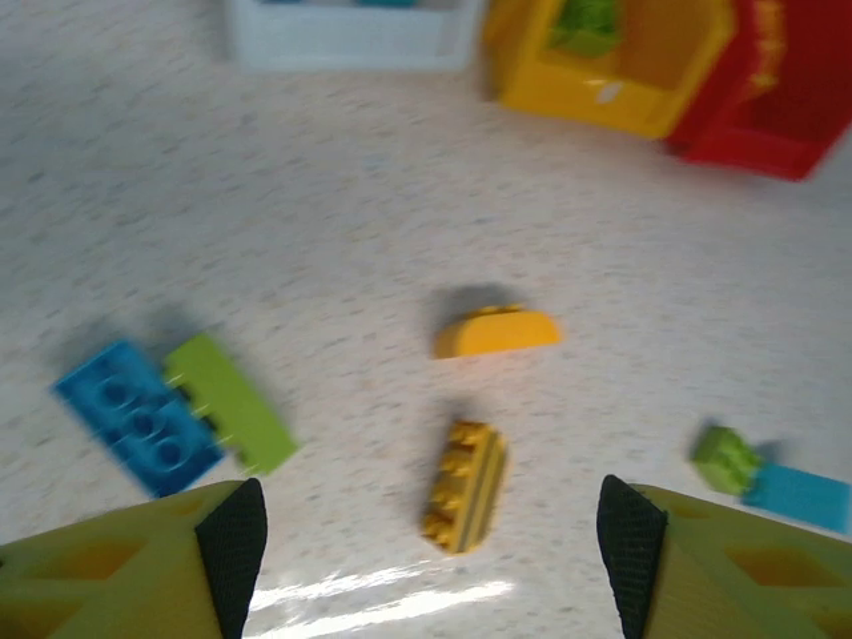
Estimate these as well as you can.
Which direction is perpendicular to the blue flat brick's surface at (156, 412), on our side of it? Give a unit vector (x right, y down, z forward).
x=0.34, y=-0.11, z=-0.93
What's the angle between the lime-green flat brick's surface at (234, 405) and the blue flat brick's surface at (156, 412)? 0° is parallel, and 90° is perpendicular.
2 deg
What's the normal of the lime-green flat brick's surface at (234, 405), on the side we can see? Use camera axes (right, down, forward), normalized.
x=0.38, y=-0.11, z=-0.92
